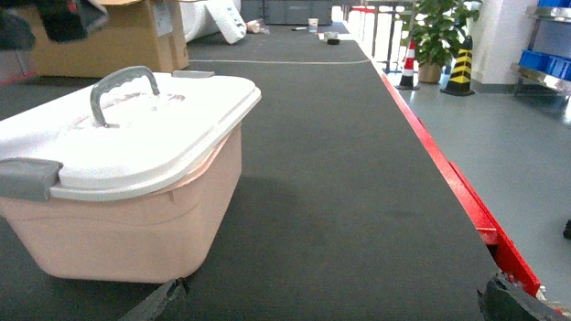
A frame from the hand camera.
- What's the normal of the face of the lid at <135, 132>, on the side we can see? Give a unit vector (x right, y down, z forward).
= [-0.02, -0.90, -0.43]
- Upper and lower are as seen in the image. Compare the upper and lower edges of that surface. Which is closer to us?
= lower
